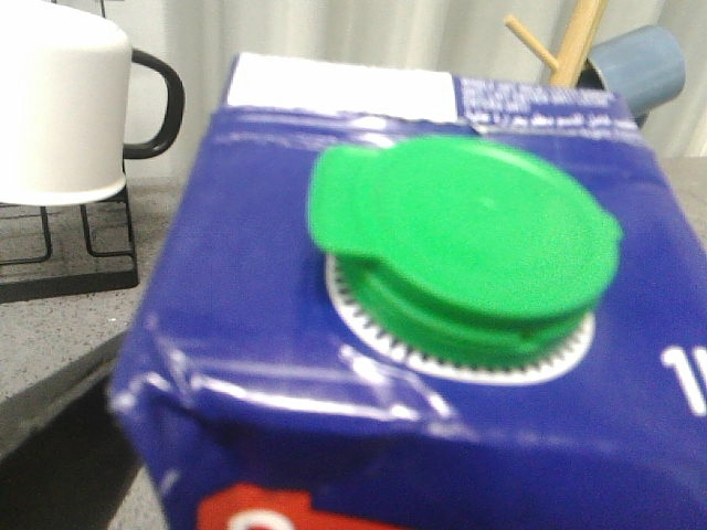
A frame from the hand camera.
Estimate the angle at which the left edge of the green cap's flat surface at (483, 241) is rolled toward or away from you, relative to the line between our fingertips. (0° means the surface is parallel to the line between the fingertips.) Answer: Toward by 5°
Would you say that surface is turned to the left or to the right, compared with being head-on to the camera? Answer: Right
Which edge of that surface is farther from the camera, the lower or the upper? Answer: Upper
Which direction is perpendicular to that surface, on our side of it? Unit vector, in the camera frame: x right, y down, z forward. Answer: (0.13, -0.59, -0.80)
